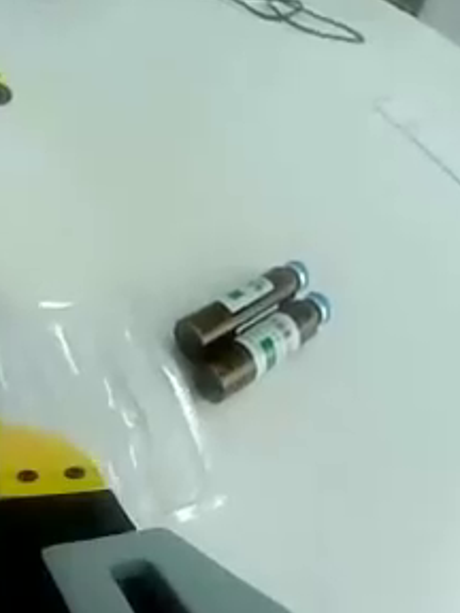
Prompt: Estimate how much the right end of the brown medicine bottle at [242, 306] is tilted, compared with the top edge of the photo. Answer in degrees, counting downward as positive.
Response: -30

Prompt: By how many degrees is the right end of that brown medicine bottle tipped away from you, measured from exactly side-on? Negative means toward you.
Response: 36

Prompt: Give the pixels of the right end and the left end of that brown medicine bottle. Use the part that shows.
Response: [305, 267] and [175, 341]

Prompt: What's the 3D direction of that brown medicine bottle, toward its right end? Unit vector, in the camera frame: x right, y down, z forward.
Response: [0.74, -0.38, 0.55]

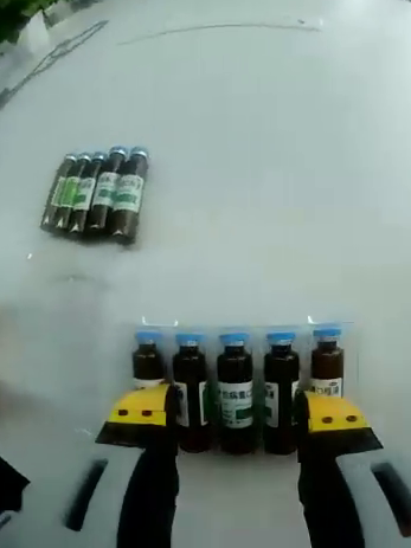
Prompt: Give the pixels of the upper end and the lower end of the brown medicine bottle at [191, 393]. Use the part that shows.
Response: [189, 334] and [196, 451]

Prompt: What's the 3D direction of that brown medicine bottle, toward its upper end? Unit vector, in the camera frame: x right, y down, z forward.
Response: [0.00, -0.96, 0.28]

